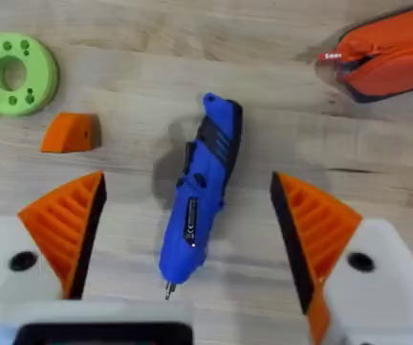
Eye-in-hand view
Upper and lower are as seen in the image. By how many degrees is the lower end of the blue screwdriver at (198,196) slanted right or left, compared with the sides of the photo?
17 degrees left

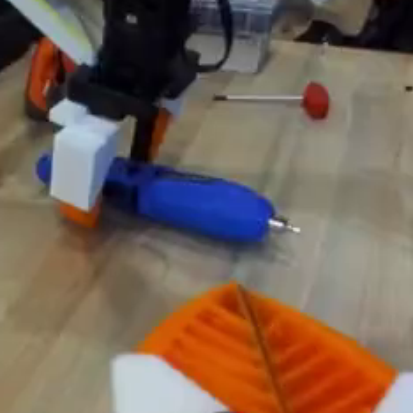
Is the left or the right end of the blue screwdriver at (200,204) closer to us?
the right end

